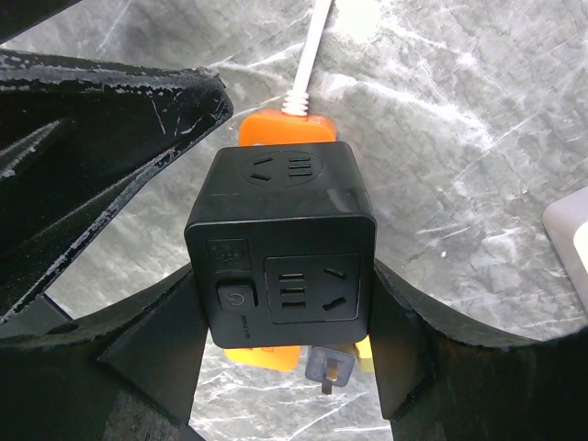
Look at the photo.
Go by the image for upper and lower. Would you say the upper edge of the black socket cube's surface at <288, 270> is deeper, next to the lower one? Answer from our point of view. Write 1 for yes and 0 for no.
0
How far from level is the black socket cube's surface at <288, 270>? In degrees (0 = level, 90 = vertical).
11°
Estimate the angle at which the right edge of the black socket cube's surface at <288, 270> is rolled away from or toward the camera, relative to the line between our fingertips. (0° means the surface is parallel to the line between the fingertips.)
2° away
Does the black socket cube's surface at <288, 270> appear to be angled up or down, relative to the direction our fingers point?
up
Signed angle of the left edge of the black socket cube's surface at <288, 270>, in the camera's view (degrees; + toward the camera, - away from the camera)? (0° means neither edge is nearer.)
-1
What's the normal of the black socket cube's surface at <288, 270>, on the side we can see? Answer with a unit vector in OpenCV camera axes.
(0.00, 0.50, -0.87)
